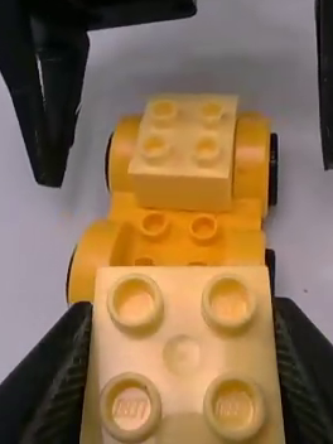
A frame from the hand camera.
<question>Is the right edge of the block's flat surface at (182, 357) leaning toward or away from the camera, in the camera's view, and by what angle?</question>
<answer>2° toward.</answer>
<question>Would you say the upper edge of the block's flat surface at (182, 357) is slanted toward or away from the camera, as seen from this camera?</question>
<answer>Away.</answer>
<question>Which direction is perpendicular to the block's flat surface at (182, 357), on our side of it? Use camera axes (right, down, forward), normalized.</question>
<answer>(-0.06, -0.48, -0.88)</answer>
